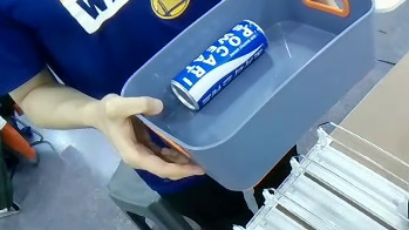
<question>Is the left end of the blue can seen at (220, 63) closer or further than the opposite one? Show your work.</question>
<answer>Ends: left (179, 100); right (262, 29)
Axis, right to left (right, down, forward): (-0.70, 0.67, -0.24)
Result: closer</answer>
